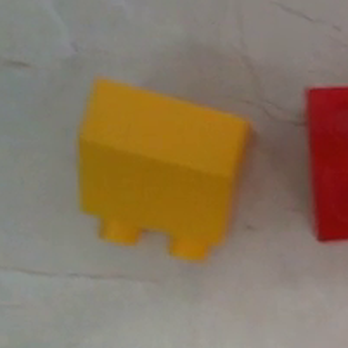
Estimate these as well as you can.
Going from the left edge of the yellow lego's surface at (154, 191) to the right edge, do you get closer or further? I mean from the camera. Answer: closer
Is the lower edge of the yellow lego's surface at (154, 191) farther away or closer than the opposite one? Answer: farther away
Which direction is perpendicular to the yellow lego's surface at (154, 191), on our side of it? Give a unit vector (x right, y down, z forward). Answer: [-0.31, 0.63, -0.71]
